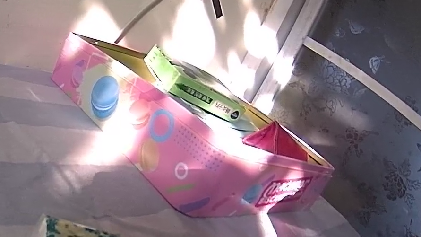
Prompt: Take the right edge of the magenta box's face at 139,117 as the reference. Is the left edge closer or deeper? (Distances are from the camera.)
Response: Deeper.

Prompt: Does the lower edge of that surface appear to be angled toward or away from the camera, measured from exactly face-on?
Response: Toward the camera.

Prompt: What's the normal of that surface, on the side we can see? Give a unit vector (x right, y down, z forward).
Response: (-0.59, -0.15, -0.79)

